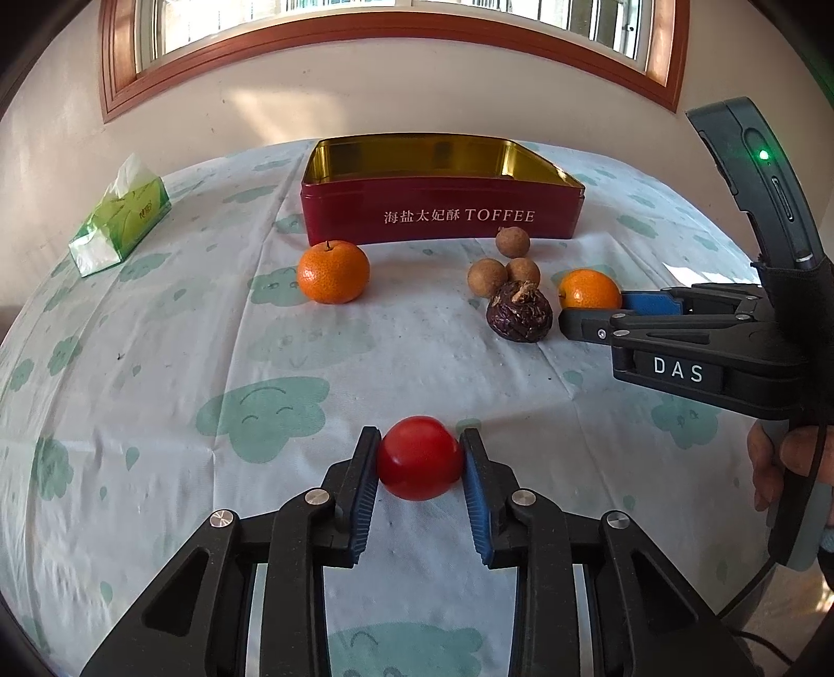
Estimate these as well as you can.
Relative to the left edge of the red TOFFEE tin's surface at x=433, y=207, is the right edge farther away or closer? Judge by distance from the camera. Farther away
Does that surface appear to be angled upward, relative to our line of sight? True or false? False
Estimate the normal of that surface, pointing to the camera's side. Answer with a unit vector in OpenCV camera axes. x=0.18, y=0.70, z=-0.69
